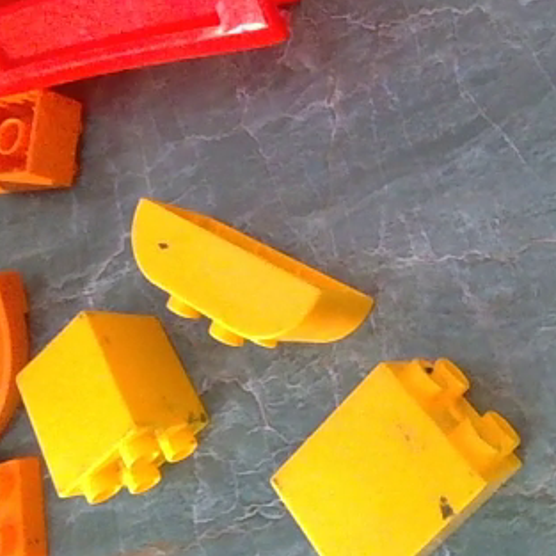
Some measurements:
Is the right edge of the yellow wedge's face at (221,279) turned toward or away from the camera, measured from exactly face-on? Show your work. Normal (right, down, forward): (-0.52, -0.11, -0.85)
Result: Toward
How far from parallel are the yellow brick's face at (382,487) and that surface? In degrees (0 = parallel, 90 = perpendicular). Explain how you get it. Normal (right, down, forward): (-0.53, -0.10, -0.84)
Other normal: (-0.52, -0.11, -0.85)
Result: 1°
